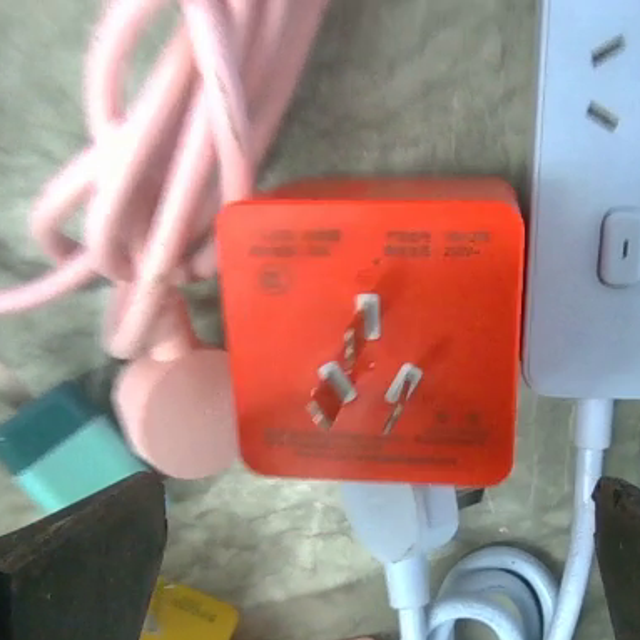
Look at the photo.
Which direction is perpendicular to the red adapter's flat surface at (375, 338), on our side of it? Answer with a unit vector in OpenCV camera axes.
[-0.17, 0.23, -0.96]
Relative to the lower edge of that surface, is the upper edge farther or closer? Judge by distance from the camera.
Closer
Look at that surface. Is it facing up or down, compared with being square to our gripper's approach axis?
Up
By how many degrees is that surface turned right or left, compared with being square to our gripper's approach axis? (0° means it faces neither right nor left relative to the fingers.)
Left by 3°
